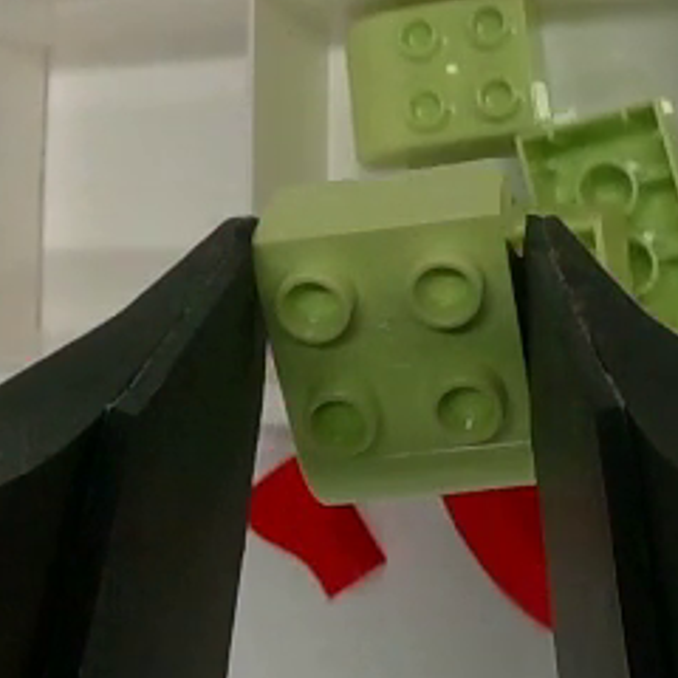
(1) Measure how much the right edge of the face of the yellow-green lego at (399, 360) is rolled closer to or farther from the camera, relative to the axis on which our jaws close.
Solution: Farther by 2 degrees.
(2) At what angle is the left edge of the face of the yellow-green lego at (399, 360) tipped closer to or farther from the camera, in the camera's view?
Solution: 0 degrees.
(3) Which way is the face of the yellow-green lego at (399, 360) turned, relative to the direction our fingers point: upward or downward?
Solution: Up.
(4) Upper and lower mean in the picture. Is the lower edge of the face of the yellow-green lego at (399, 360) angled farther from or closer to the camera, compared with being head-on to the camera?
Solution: Farther.
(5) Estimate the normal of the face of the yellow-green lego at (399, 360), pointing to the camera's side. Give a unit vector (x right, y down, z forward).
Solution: (-0.05, 0.44, -0.90)
